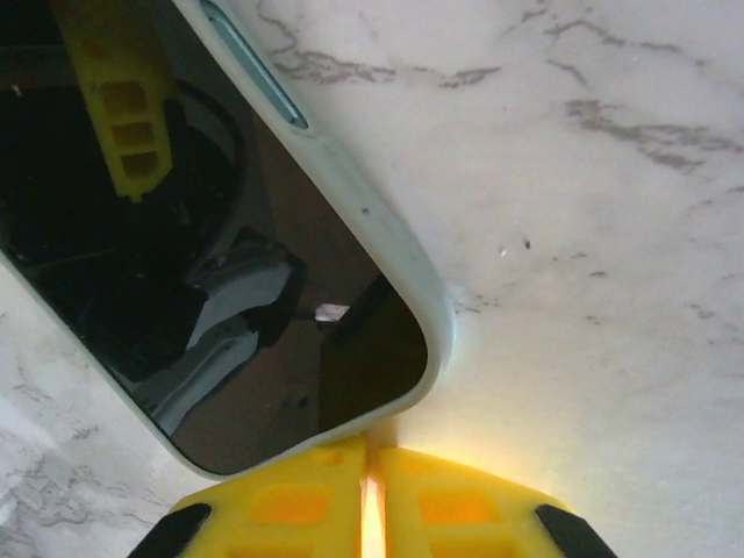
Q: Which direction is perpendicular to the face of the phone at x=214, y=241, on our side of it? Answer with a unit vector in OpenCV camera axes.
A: x=-0.36, y=0.35, z=-0.86
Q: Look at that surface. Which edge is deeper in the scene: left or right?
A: Left.
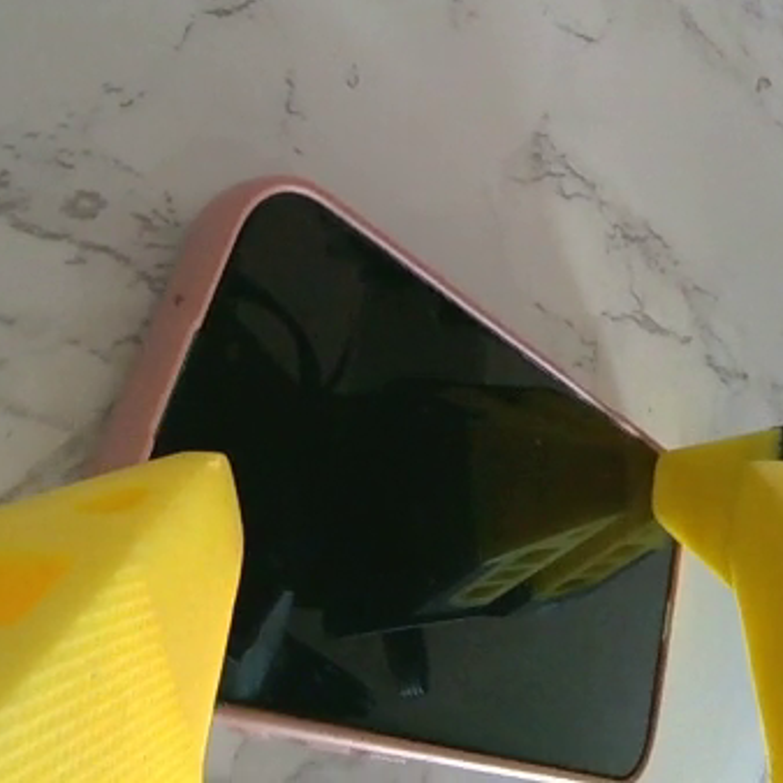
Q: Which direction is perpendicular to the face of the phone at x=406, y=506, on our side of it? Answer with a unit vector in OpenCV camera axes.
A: x=0.70, y=-0.02, z=-0.71
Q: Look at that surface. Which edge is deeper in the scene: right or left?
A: Right.
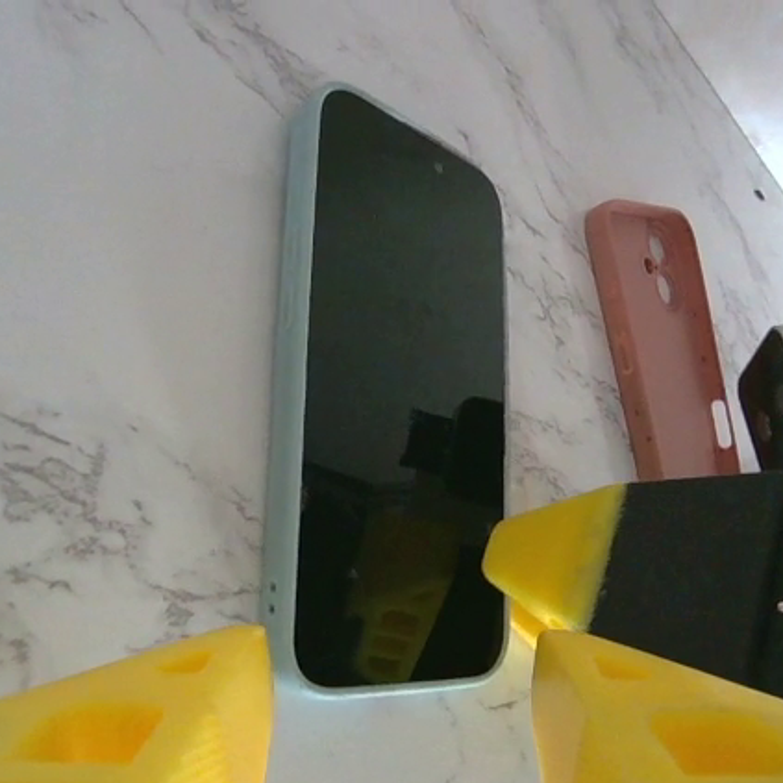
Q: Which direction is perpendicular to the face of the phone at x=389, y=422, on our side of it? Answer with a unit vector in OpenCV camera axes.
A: x=0.67, y=-0.20, z=-0.71
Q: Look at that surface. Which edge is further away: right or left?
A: Right.
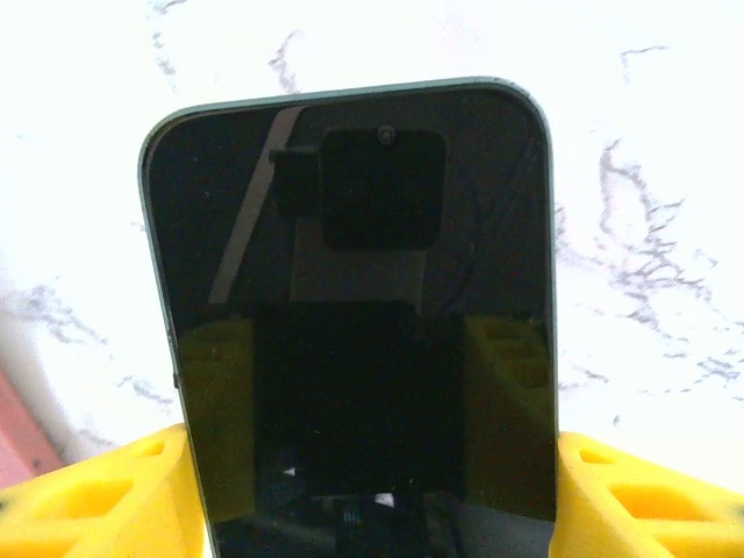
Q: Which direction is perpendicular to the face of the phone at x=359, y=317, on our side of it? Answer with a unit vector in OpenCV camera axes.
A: x=-0.02, y=0.21, z=-0.98
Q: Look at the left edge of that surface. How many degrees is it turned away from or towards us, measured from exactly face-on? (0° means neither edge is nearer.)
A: 3 degrees away.
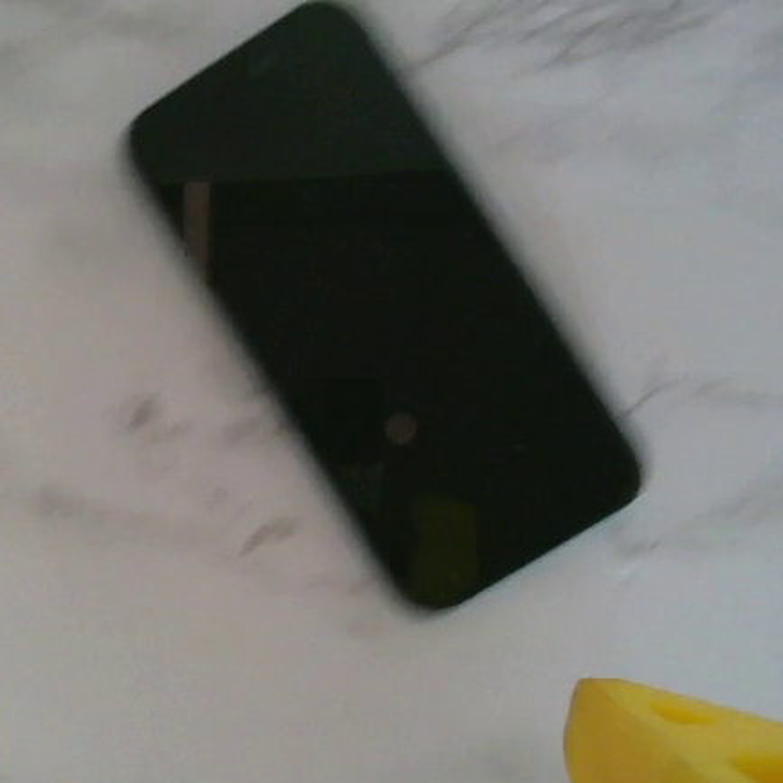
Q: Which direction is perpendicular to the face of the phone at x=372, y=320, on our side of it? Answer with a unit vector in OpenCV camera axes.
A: x=0.10, y=-0.05, z=-0.99
